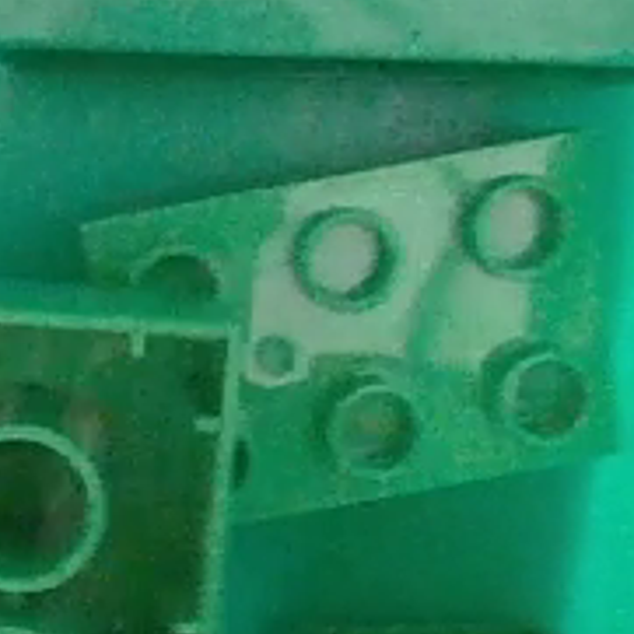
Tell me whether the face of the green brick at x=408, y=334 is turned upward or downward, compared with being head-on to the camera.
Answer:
down
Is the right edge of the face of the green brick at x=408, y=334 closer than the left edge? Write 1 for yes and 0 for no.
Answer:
0
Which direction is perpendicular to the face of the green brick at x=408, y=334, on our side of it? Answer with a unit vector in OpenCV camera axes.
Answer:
(0.14, 0.13, -0.98)
